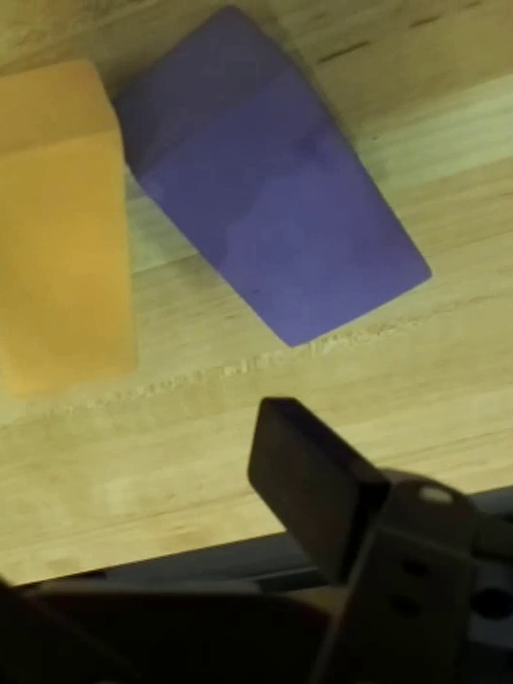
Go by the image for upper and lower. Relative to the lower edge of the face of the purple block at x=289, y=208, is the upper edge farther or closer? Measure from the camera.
closer
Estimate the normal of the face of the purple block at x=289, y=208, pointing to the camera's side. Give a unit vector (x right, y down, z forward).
x=0.31, y=0.60, z=-0.73
